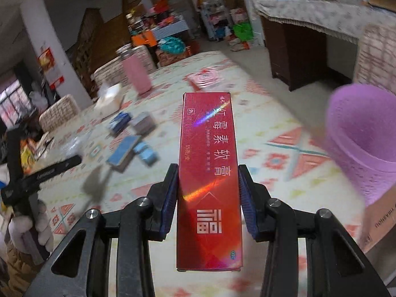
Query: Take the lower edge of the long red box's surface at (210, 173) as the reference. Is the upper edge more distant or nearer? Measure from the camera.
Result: more distant
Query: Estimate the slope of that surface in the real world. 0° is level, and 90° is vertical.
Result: 26°
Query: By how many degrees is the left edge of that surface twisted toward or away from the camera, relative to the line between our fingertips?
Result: 1° toward
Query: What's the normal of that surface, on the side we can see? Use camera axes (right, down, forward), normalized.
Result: [-0.02, -0.42, -0.91]
